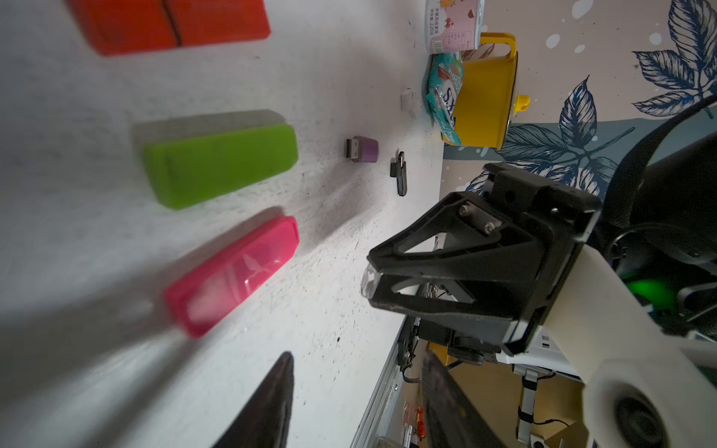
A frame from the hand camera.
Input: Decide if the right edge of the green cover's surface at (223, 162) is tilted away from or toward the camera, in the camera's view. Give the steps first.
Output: Normal (right, down, forward): (0.89, 0.20, -0.40)
Result: Away from the camera.
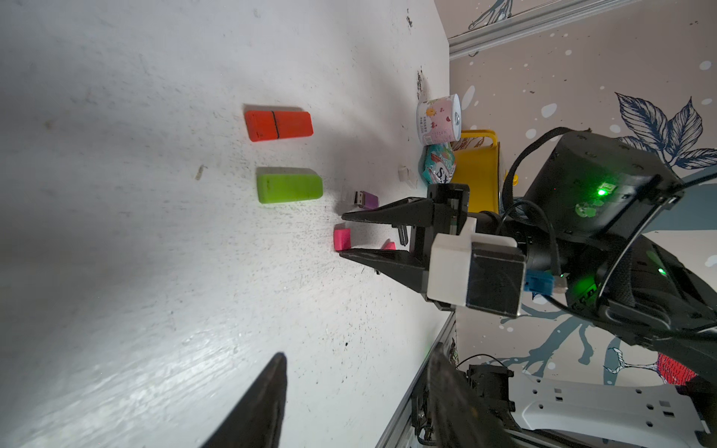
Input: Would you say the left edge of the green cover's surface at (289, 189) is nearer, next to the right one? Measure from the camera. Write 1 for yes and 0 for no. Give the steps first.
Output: Normal (right, down, forward): (0.85, 0.03, -0.53)
Result: 1
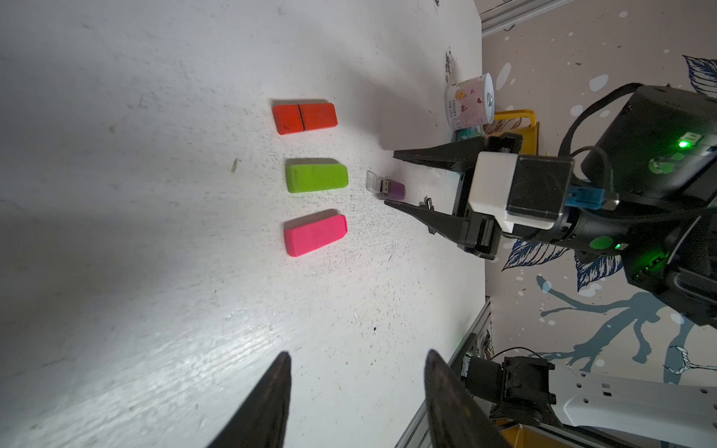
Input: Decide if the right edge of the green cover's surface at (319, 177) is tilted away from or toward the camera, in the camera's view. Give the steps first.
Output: Normal (right, down, forward): (0.78, 0.04, -0.62)
Result: Away from the camera.
